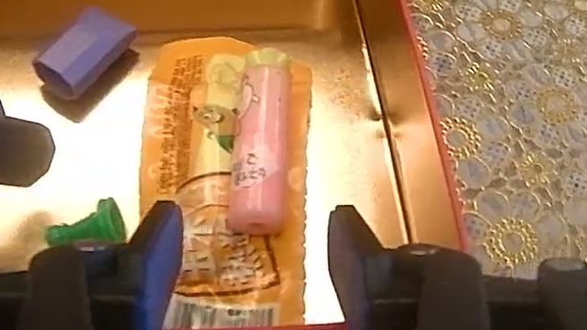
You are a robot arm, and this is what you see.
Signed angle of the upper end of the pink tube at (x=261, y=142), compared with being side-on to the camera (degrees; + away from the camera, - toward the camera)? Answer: 31
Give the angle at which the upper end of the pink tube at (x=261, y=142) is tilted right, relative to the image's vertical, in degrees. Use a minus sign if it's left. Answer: 5
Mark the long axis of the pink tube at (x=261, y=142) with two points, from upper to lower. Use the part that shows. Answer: (x=270, y=50) and (x=252, y=234)
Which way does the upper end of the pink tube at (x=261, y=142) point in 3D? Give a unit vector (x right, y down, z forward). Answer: x=0.06, y=-0.88, z=0.48
